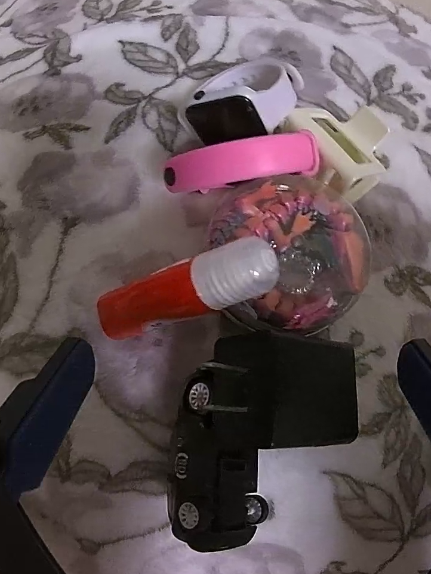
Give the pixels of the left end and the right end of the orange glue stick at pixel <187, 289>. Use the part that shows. <99, 321> and <276, 254>
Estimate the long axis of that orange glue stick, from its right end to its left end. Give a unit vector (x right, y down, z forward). [-0.85, 0.32, 0.43]
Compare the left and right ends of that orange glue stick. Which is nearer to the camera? the right end
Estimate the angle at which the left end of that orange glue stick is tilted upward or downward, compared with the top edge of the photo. 21° downward
